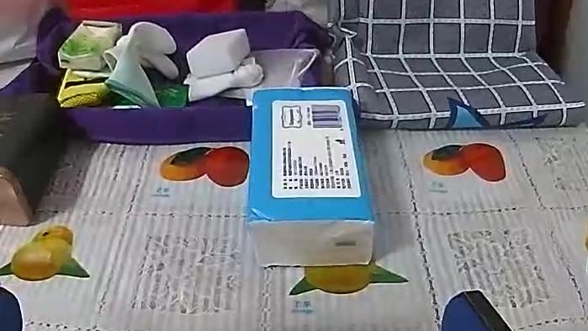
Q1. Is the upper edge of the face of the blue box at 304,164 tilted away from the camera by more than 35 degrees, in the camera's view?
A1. Yes

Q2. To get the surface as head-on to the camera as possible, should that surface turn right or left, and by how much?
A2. Turn it left by 1 degree

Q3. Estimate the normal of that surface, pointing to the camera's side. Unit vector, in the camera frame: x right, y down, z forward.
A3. x=0.00, y=-0.72, z=-0.70

